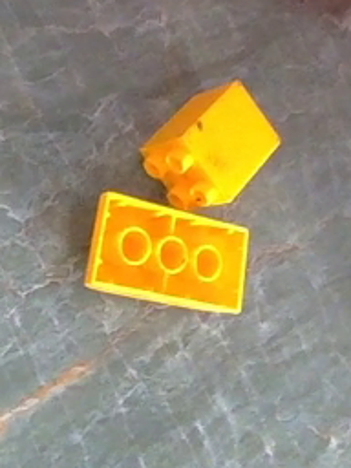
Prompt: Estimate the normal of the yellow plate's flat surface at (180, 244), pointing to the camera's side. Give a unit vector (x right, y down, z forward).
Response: x=0.51, y=-0.09, z=-0.86

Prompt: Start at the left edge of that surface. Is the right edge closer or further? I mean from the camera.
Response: Further

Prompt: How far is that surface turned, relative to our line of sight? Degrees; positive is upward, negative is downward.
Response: 5

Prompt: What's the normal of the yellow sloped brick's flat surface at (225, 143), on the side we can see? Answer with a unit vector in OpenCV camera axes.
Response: x=0.53, y=-0.06, z=-0.84

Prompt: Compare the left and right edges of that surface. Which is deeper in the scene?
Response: Right

